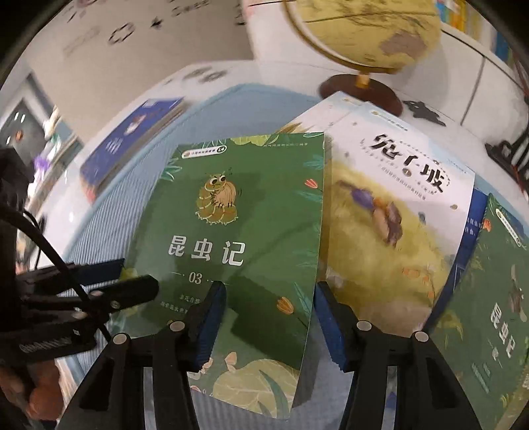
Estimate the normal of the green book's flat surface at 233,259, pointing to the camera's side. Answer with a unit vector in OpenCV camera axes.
(-0.23, -0.50, -0.84)
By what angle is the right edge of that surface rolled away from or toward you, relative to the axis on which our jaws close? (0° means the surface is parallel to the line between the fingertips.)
12 deg toward me
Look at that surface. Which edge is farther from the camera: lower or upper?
The upper edge
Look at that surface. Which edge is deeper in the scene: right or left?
The left edge
